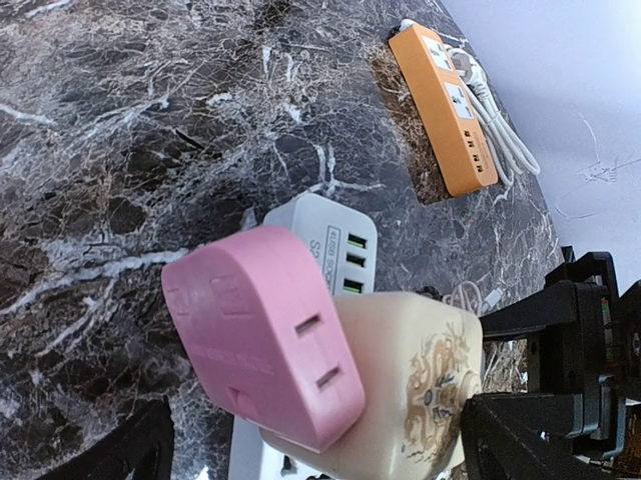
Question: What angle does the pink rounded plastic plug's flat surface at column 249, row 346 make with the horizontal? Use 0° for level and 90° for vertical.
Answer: 82 degrees.

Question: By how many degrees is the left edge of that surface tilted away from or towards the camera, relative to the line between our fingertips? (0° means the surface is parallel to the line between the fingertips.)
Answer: 42 degrees away.

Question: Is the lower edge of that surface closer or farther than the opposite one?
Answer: Farther.

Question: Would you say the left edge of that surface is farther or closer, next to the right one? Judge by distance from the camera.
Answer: Farther.

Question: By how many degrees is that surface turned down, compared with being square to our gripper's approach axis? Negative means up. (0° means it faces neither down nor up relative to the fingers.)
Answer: -4

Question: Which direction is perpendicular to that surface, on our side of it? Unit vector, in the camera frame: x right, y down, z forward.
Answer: [-0.65, 0.27, -0.71]

